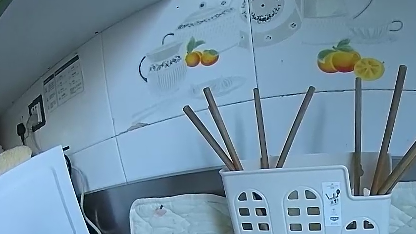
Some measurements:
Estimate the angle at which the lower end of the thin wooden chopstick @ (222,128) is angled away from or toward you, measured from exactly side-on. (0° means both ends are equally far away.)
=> 4 degrees toward
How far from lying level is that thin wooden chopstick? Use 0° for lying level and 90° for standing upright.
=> 74 degrees
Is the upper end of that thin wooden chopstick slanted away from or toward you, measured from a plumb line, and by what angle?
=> 9 degrees away
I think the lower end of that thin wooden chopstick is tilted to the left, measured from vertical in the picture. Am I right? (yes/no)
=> no
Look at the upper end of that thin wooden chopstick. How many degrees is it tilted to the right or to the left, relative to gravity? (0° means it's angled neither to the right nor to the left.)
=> 13 degrees left
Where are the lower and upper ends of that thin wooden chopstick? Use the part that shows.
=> (240,170) and (204,87)
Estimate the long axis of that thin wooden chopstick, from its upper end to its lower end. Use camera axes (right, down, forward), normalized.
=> [0.40, 0.91, -0.13]
